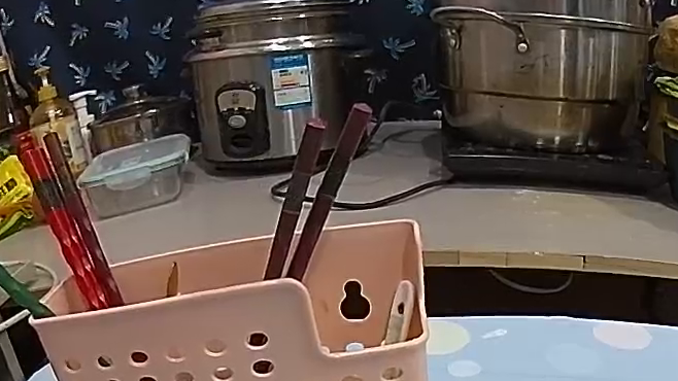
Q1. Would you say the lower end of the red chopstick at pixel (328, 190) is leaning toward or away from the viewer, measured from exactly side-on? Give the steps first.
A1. Ends: lower (293, 279); upper (365, 104)
Axis, upper to lower (right, down, forward): (-0.35, 0.89, 0.30)
Result: Away.

